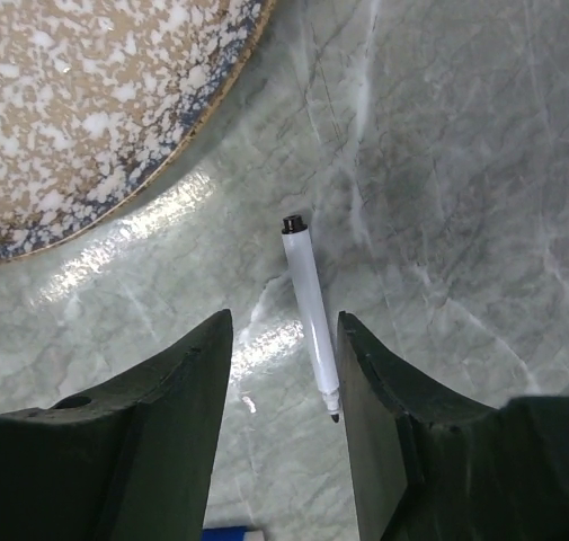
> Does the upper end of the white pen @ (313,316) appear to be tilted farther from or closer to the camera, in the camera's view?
Closer.
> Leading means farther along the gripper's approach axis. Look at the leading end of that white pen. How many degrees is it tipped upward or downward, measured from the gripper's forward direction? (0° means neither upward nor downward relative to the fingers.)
Up by 57°.
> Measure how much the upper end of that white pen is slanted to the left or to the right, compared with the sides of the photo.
Left by 12°.
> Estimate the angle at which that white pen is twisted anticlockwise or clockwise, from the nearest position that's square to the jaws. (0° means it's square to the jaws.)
Anticlockwise by 13°.
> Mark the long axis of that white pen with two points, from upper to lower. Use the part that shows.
(292,215) and (335,422)
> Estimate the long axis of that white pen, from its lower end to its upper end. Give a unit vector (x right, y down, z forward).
[-0.21, -0.94, -0.28]
